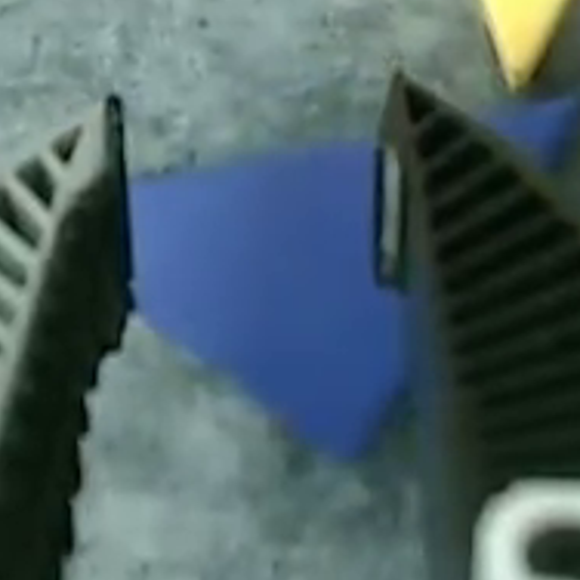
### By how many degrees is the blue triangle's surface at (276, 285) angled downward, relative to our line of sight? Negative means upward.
-4

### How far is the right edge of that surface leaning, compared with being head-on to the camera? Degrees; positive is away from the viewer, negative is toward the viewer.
-7

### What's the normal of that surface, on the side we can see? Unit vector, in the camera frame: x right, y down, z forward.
(-0.11, -0.07, -0.99)

